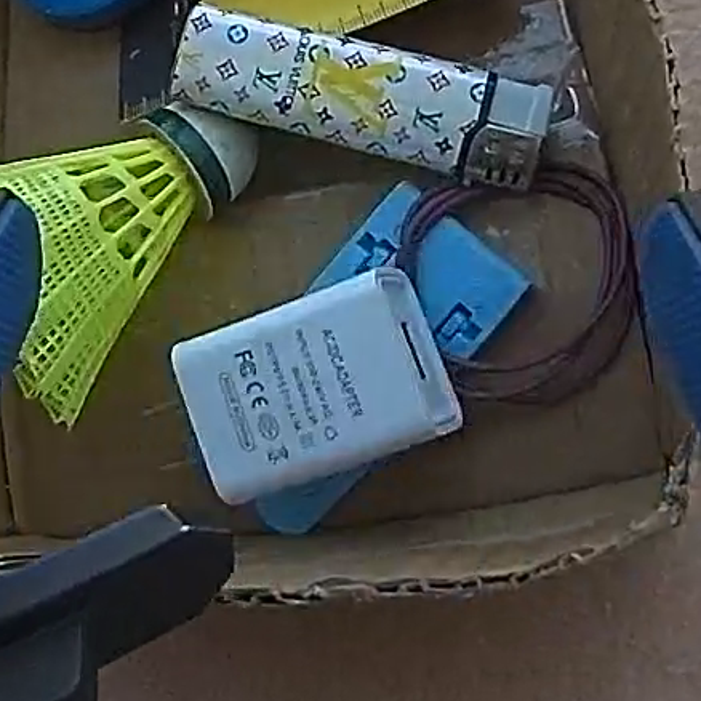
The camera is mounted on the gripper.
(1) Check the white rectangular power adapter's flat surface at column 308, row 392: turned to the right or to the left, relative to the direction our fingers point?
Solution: Left
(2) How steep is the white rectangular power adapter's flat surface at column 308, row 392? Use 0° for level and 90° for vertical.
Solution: 7°
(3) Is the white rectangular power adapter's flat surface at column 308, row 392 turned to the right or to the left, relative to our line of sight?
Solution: Left
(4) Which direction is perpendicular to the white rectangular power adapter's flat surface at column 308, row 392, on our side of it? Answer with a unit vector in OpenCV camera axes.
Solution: [-0.27, 0.03, -0.96]
